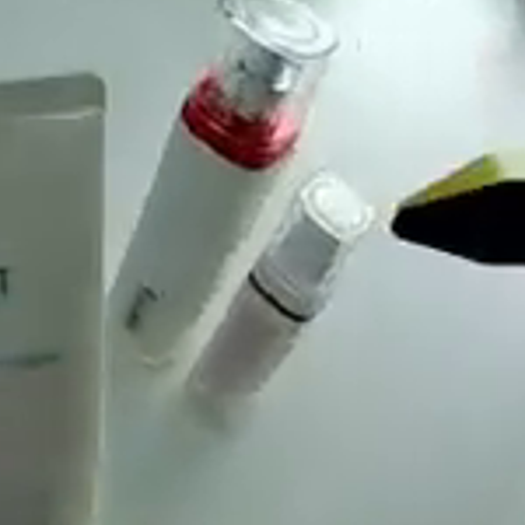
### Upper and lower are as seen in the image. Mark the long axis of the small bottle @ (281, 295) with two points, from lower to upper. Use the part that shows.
(207, 401) and (348, 185)

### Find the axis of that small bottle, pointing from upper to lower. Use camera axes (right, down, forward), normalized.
[-0.43, 0.69, 0.58]

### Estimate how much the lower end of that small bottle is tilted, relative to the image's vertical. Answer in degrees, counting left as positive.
33

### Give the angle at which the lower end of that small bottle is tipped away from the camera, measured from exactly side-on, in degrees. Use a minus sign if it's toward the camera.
38

